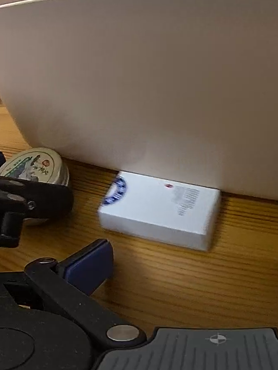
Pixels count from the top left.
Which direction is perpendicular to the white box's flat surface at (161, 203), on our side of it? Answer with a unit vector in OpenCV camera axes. (-0.19, -0.68, -0.71)
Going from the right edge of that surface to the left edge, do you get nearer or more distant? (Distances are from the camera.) More distant.
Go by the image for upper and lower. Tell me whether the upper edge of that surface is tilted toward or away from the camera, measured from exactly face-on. Away from the camera.
